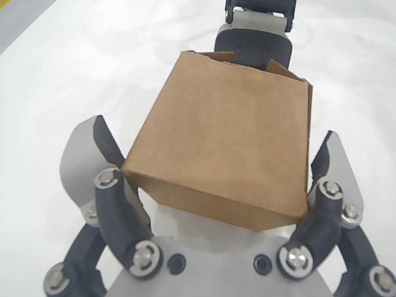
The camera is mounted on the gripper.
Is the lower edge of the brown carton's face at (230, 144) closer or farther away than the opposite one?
Closer

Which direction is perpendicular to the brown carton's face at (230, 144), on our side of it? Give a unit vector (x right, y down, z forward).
[0.01, -0.41, -0.91]

